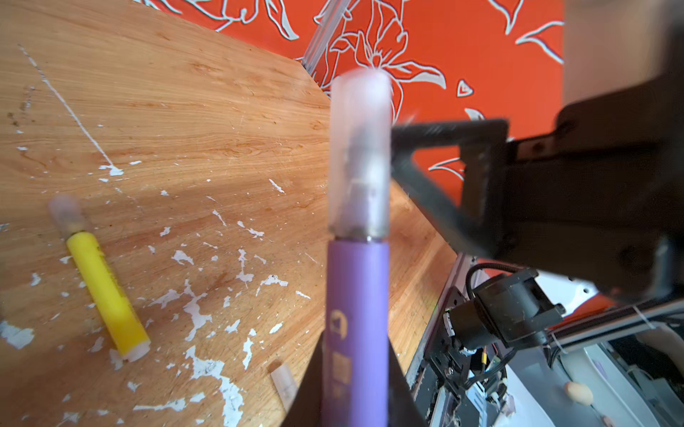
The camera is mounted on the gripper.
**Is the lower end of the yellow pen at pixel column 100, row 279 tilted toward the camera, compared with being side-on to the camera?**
Yes.

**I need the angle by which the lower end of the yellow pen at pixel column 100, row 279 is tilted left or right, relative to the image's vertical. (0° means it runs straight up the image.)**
Right by 27 deg.

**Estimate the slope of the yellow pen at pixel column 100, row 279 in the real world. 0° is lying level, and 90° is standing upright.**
1 deg.

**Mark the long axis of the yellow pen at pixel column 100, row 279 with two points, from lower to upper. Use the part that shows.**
column 139, row 358 and column 58, row 195

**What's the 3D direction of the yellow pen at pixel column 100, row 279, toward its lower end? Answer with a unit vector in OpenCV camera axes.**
x=0.63, y=0.75, z=-0.19

